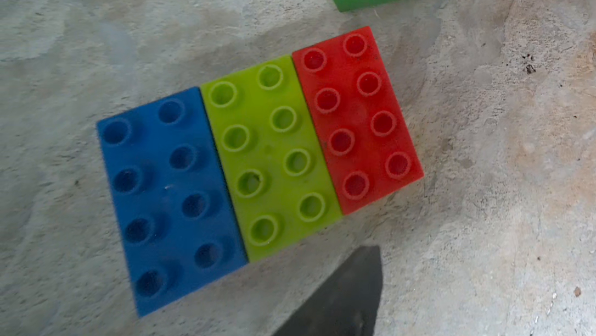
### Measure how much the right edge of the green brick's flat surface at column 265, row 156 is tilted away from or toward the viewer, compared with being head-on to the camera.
18 degrees toward

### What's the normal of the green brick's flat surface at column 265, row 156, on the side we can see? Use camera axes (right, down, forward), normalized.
[-0.25, -0.02, -0.97]

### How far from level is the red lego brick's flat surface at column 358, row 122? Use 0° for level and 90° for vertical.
2 degrees

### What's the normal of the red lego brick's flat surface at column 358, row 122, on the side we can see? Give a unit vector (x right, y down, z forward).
[-0.24, -0.03, -0.97]

